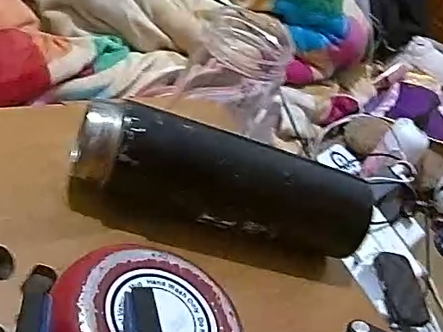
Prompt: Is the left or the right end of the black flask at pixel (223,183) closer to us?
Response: The left end.

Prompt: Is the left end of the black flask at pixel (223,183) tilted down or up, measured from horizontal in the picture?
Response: Up.

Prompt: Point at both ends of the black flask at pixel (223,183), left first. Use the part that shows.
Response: (75,138) and (369,229)

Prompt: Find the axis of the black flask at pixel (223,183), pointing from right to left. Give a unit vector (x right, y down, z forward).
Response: [-0.90, -0.28, -0.35]

